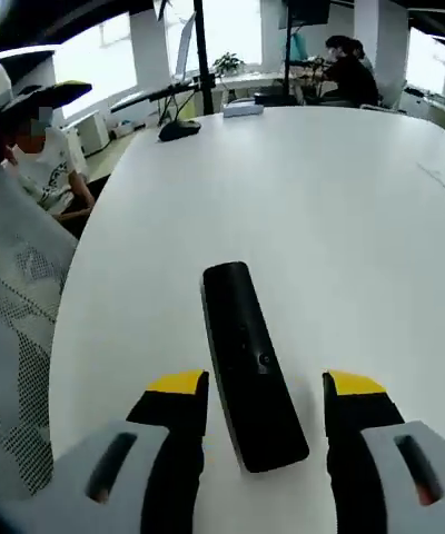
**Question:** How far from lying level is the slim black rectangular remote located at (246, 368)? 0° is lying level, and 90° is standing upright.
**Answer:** 3 deg.

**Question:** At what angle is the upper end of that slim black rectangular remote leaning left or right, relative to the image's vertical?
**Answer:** Left by 14 deg.

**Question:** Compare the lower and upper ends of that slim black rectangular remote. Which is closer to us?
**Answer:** Lower.

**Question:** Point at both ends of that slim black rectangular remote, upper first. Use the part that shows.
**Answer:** (222, 264) and (275, 468)

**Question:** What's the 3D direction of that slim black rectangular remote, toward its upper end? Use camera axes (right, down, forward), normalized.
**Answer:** (-0.14, -0.70, 0.70)

